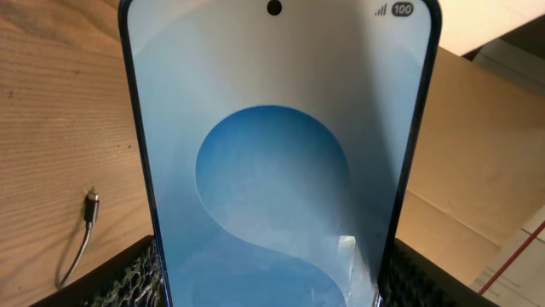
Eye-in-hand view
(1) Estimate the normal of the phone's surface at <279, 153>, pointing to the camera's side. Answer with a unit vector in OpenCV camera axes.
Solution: (-0.04, 0.36, -0.93)
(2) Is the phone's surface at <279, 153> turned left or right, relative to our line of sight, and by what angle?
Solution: 1 degree left
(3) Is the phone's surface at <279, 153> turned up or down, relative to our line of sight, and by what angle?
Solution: 21 degrees down
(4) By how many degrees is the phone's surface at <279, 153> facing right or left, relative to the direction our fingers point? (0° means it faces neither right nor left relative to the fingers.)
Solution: 2 degrees left
